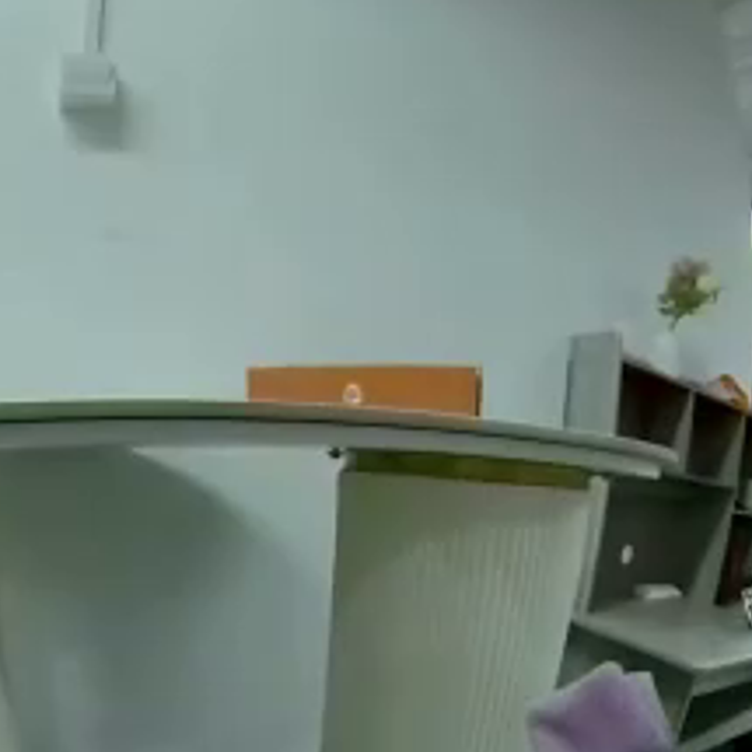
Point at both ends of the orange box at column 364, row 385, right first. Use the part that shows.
column 482, row 391 and column 249, row 386

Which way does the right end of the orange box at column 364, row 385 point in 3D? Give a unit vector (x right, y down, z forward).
(0.98, 0.03, -0.18)

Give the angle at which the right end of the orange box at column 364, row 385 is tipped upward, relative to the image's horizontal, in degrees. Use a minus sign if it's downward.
-1

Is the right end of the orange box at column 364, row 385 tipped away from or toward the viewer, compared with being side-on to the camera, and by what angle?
12° toward

